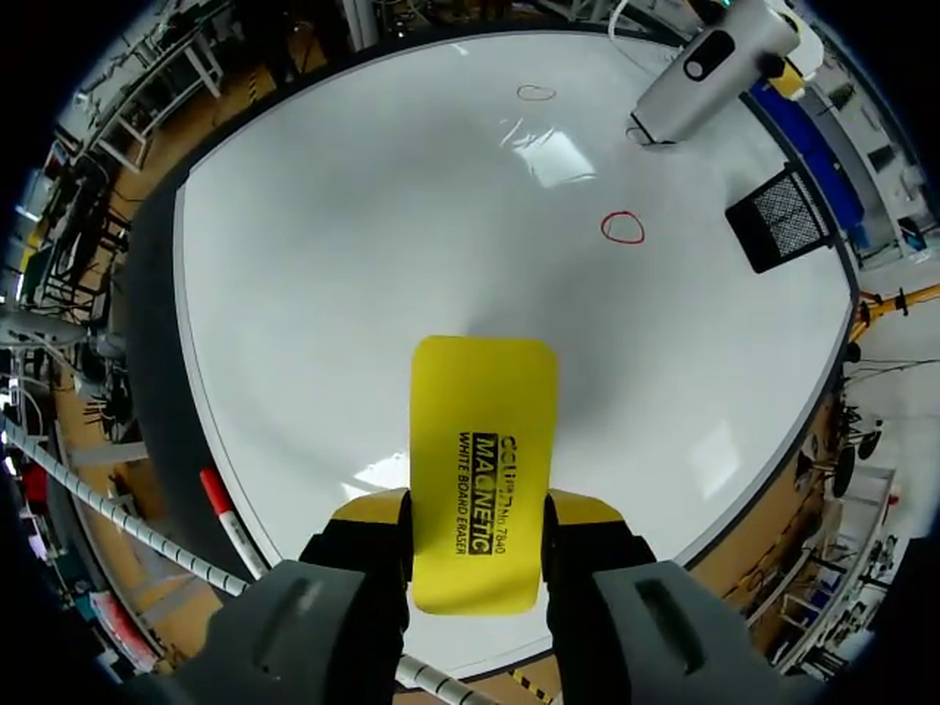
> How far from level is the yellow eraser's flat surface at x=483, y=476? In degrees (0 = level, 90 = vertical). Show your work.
Normal (right, down, forward): [-0.02, -0.13, -0.99]
Up: [0.01, -0.13, -0.99]
Result: 2°
